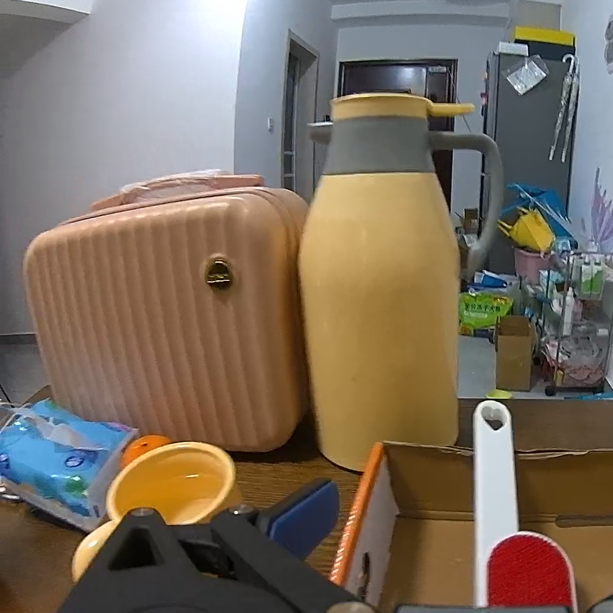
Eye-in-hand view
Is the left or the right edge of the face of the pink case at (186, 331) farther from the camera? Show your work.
Normal (right, down, forward): (-0.24, 0.29, -0.93)
Result: The left edge.
